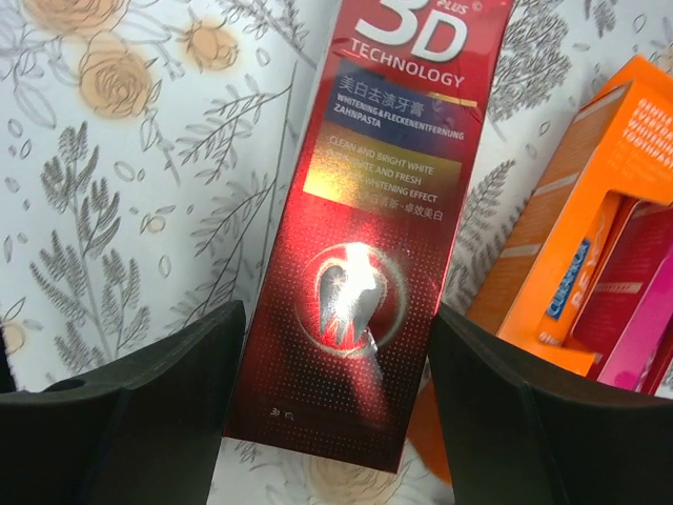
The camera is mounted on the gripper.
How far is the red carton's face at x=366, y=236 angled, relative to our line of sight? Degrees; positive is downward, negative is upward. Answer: -8
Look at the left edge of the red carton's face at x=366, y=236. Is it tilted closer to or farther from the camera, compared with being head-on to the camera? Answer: Closer
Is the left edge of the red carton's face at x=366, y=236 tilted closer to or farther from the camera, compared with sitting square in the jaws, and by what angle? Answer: Closer by 5 degrees
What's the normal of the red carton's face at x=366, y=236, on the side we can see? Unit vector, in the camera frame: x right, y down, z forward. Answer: [0.08, -0.09, -0.99]
